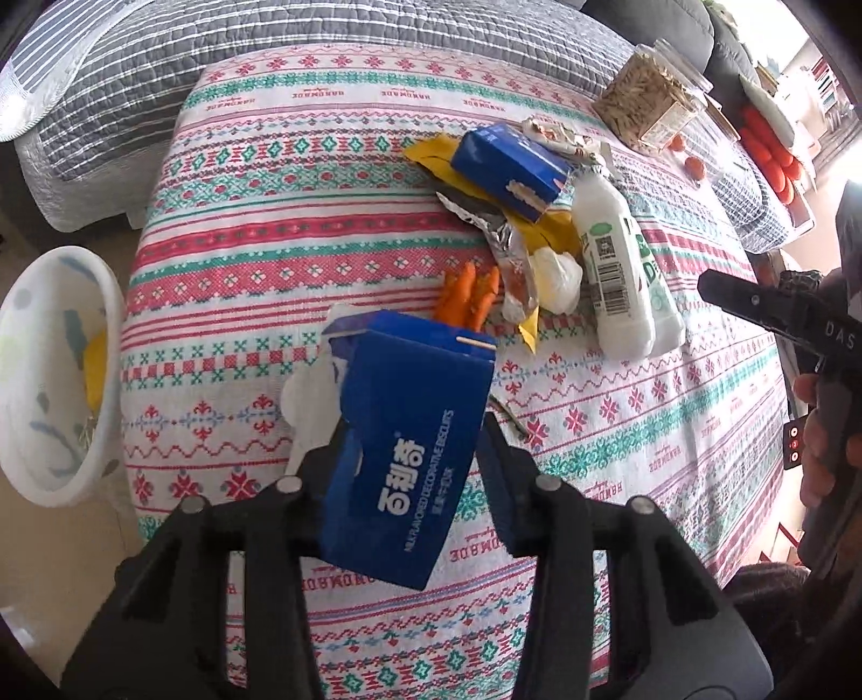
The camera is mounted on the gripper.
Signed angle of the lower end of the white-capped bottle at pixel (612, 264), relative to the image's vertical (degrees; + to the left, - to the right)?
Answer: -12
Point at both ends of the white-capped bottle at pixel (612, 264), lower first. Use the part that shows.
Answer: (626, 361) and (585, 170)
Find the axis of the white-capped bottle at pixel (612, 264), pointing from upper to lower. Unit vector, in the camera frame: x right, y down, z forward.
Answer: (0.15, 0.99, 0.03)
